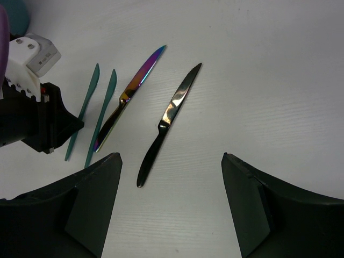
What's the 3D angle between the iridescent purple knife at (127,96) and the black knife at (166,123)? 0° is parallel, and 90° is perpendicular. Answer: 9 degrees
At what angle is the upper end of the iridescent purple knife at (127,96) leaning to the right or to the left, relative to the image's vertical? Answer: Right by 33 degrees
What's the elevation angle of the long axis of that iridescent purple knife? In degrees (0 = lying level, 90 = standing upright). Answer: 1 degree
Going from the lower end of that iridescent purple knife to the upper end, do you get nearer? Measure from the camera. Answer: Yep
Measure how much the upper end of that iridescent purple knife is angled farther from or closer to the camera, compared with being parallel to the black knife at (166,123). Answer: Closer by 5 degrees
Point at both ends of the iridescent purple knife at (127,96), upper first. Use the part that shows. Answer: (162,42) and (92,150)
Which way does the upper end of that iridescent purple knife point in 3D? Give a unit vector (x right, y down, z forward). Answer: x=0.57, y=-0.81, z=-0.15
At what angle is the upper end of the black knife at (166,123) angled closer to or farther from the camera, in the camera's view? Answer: Closer by 6 degrees
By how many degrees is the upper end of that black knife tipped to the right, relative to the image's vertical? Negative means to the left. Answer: 26
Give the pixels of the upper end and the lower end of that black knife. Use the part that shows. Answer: (197,61) and (136,186)
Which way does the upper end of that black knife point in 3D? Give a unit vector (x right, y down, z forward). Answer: x=0.44, y=-0.89, z=-0.10
